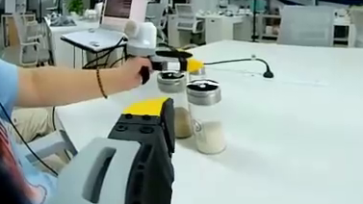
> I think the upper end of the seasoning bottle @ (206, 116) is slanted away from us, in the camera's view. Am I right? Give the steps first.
Ends: upper (200, 80); lower (213, 153)
Axis, lower to upper (right, down, forward): (-0.13, -0.90, -0.43)
Result: No.
